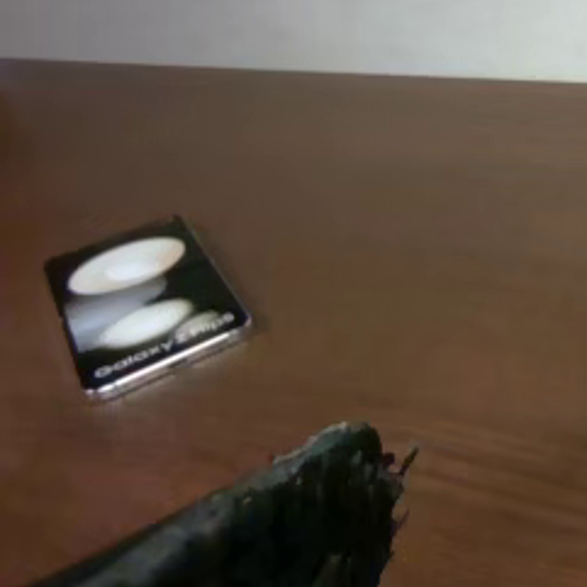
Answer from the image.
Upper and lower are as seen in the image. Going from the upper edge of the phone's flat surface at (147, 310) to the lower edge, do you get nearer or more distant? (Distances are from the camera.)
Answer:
Nearer
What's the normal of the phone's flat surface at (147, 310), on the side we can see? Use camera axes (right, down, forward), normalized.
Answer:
(-0.33, -0.80, -0.50)
